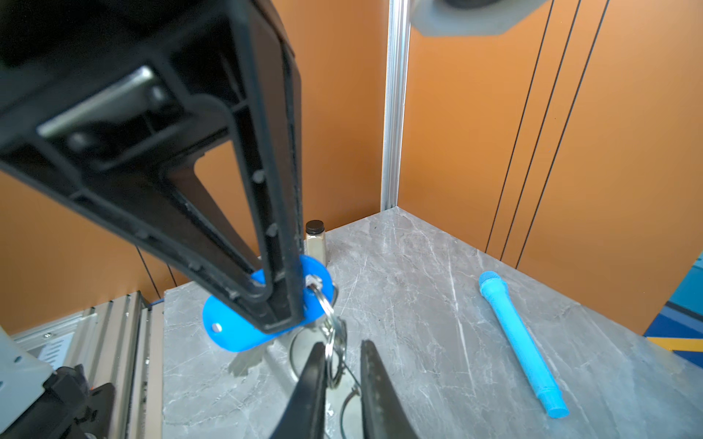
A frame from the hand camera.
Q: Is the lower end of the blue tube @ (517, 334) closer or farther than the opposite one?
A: closer
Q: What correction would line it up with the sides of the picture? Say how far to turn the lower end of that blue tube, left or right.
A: turn it left by 27 degrees
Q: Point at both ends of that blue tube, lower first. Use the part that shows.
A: (561, 417) and (485, 271)
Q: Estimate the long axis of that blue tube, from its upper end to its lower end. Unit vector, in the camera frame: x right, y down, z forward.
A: [-0.07, 0.54, -0.84]
